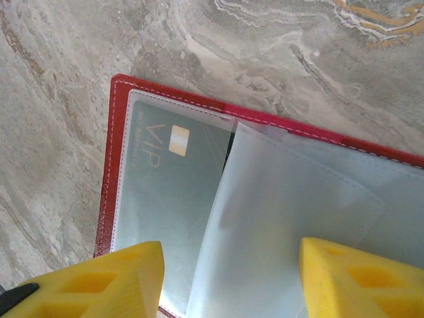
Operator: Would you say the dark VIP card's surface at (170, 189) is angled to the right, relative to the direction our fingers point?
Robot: no
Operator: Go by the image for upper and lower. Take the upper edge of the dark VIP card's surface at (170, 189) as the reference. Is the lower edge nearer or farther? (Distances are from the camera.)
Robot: farther
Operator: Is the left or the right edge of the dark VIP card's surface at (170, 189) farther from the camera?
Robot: the left edge
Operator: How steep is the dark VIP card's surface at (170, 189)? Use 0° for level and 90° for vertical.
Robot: 2 degrees
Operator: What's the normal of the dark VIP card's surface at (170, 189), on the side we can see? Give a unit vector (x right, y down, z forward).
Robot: (-0.53, 0.19, -0.82)
